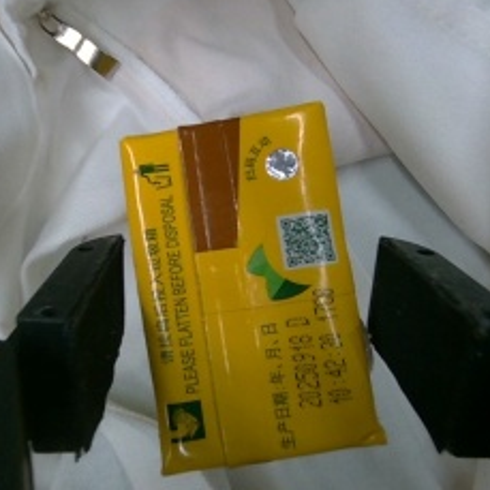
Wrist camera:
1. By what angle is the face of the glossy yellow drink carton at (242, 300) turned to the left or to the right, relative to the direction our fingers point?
3 degrees left.
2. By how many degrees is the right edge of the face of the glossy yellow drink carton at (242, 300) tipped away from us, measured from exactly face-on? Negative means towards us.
2
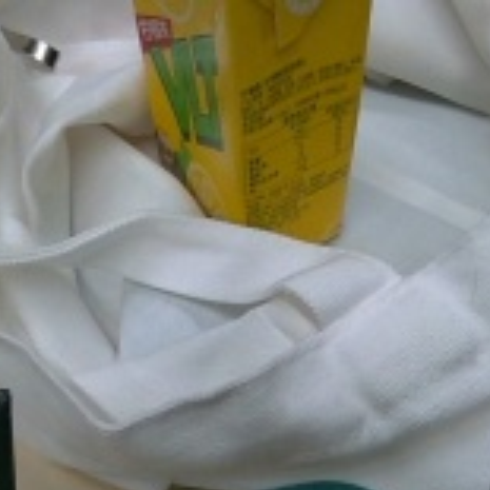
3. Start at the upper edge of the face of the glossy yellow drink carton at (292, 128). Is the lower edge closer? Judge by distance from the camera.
No.
